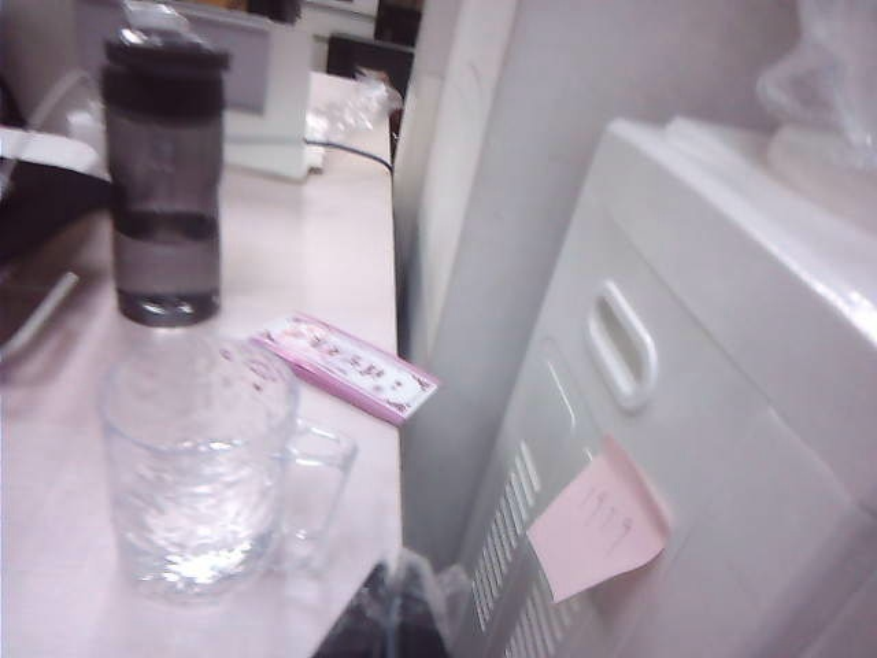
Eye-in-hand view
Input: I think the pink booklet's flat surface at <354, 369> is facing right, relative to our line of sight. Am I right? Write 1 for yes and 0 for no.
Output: 1
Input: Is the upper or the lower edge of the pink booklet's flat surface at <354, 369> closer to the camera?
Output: lower
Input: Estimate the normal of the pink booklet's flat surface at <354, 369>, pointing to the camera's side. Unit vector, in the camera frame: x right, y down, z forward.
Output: (0.23, -0.83, -0.52)
